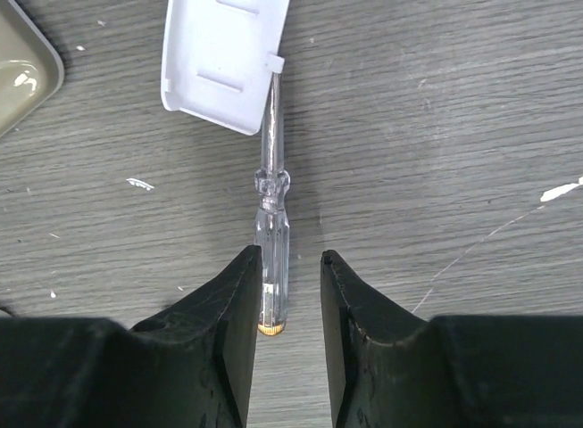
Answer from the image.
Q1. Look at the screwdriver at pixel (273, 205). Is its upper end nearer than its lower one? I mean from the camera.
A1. yes

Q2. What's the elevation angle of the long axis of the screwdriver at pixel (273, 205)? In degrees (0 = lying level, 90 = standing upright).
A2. 5 degrees

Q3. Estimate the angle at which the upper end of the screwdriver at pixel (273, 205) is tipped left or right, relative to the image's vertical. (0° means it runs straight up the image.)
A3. left by 1 degree

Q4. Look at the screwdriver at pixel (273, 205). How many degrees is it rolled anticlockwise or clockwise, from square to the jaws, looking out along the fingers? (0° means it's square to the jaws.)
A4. 0 degrees

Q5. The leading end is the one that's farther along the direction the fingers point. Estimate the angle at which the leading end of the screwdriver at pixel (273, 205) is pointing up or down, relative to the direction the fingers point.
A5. up by 60 degrees

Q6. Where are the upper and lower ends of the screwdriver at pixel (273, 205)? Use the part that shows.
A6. (271, 73) and (275, 335)

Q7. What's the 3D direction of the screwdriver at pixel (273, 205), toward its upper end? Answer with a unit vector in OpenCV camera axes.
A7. x=0.00, y=-0.94, z=-0.35

